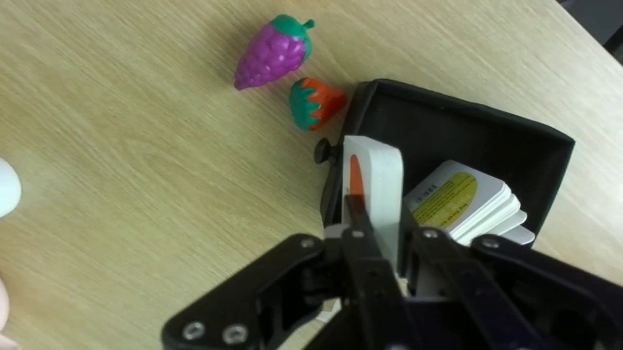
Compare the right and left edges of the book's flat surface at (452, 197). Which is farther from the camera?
Left
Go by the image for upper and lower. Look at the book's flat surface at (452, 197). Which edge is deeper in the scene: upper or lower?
Upper
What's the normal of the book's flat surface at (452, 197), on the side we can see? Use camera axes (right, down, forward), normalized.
(-0.69, -0.70, -0.19)
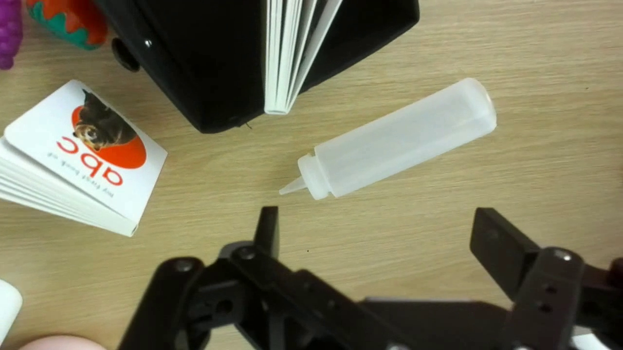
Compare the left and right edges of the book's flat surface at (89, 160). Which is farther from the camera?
Right
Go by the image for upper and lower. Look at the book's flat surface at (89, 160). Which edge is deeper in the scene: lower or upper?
Upper
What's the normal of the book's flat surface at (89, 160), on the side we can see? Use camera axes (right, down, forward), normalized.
(0.79, -0.56, -0.25)
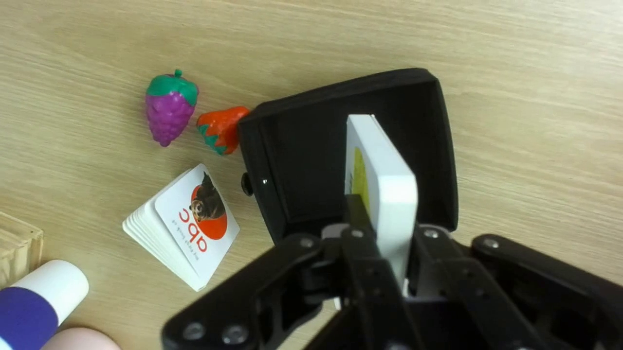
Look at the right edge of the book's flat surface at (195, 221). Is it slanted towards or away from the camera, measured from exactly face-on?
Away
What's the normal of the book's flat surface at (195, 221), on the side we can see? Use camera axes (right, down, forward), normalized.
(0.91, -0.33, -0.27)
